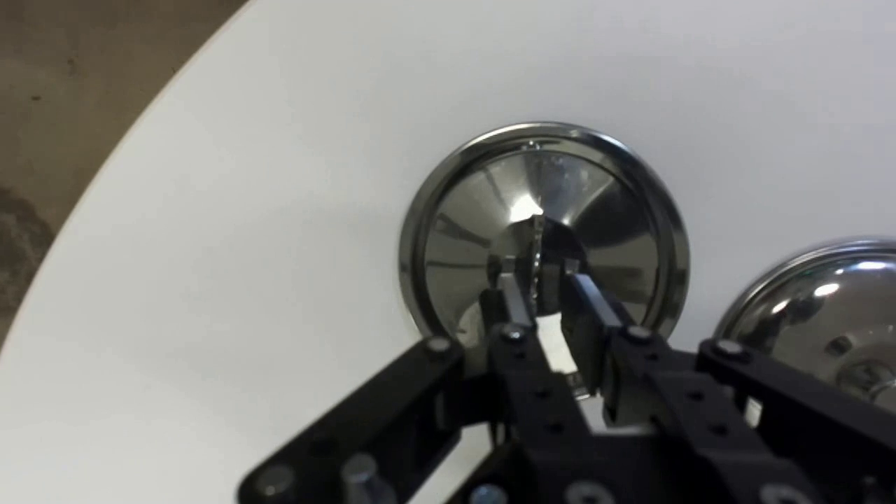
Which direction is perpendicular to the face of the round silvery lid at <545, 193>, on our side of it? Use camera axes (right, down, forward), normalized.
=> [-0.19, 0.17, -0.97]
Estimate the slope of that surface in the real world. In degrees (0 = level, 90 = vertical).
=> 1 degree.
